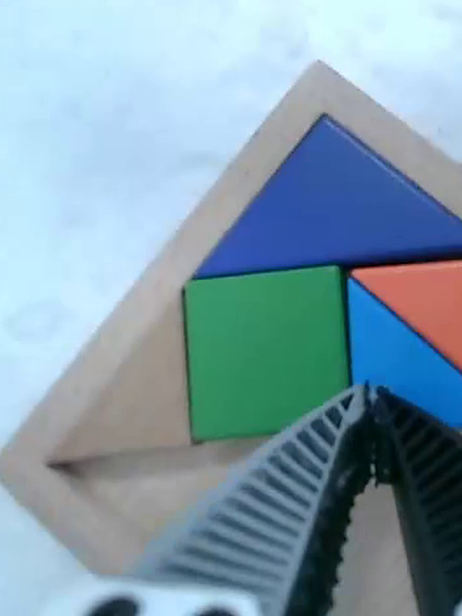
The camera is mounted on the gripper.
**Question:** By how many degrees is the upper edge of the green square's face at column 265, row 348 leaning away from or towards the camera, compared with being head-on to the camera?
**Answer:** away by 2 degrees

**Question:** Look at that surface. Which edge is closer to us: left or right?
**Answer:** right

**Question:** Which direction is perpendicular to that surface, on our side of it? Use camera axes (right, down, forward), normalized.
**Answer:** (-0.39, -0.10, -0.92)

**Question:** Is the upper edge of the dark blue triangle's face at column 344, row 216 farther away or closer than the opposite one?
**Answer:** farther away

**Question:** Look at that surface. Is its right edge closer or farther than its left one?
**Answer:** closer

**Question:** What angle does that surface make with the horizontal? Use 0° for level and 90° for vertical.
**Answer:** 1 degree

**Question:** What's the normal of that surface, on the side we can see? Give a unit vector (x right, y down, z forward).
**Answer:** (-0.38, -0.09, -0.92)

